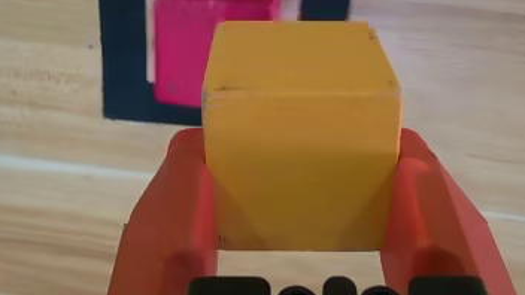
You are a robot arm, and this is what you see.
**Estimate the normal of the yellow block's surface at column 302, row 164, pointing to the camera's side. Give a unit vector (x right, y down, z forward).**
[-0.01, 0.50, -0.86]

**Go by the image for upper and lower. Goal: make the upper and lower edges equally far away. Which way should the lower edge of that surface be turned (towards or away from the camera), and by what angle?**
turn it towards the camera by 32 deg

